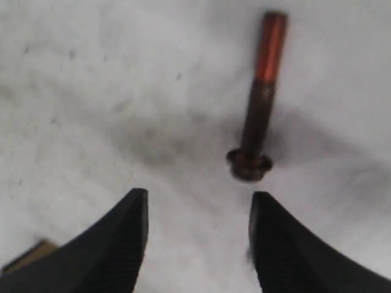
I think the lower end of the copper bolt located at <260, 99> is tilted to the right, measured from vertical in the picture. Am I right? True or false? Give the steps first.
Ends: lower <245, 180>; upper <277, 11>
Result: False

